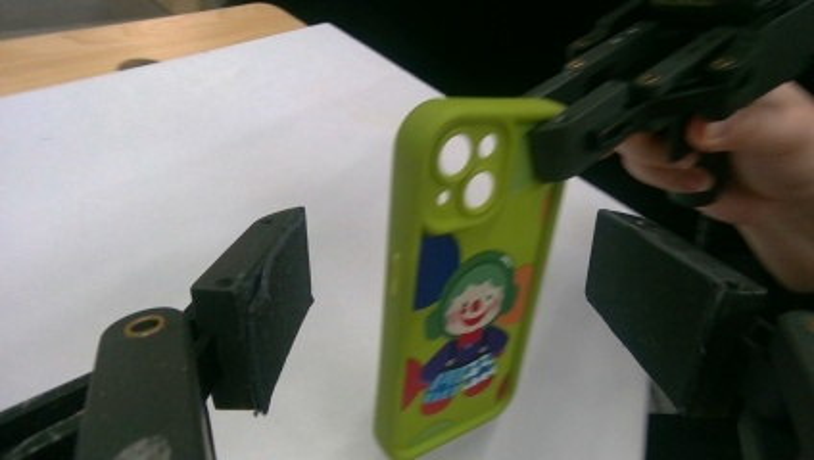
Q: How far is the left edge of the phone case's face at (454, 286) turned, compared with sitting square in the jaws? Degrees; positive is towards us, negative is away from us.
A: 32
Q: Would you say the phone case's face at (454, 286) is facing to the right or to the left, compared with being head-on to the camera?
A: To the right.
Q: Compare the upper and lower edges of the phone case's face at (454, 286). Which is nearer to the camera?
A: The upper edge.
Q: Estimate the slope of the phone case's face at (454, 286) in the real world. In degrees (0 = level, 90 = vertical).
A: 64 deg.
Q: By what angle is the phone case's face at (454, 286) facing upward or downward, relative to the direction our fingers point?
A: 10 deg downward.
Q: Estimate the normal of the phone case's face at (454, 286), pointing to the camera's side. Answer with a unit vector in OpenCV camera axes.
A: (0.53, 0.39, -0.76)
